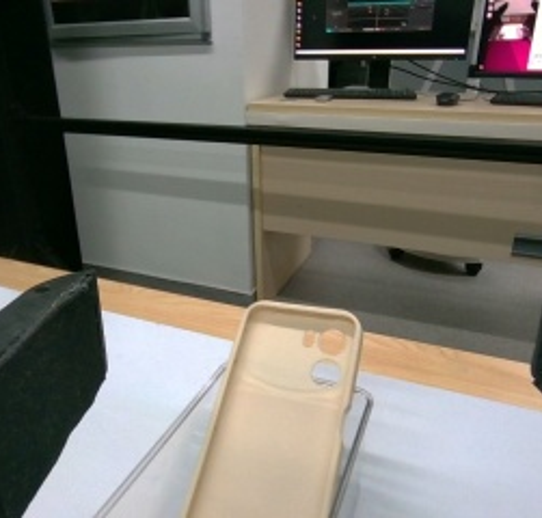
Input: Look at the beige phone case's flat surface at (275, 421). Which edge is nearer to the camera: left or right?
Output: The right edge
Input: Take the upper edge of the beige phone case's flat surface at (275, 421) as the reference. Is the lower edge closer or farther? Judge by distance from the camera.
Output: Closer
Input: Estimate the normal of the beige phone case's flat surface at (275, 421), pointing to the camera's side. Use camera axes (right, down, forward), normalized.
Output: x=-0.16, y=-0.58, z=-0.80
